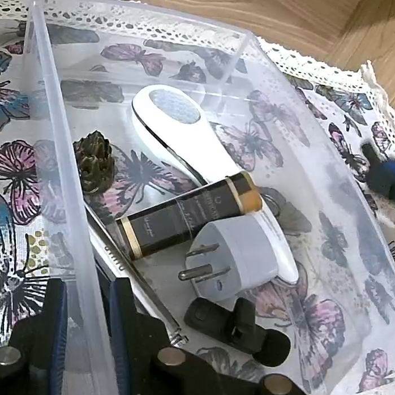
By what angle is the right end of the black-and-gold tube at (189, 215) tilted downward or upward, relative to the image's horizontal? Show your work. Ends: right (256, 185); left (122, 245)
Result: 24° up.
